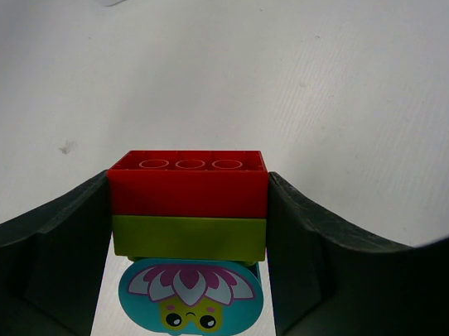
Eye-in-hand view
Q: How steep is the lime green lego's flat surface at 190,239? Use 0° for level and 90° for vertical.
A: 26 degrees
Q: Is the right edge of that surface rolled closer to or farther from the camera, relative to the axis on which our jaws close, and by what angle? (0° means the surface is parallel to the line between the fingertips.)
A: closer by 5 degrees
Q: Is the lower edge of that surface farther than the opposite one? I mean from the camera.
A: yep
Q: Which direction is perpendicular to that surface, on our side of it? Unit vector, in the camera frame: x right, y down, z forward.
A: (-0.01, 0.30, -0.95)
